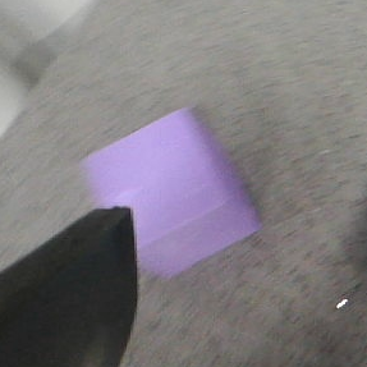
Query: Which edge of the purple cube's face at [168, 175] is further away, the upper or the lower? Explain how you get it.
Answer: Normal (right, down, forward): [-0.34, -0.30, -0.89]
Result: Upper
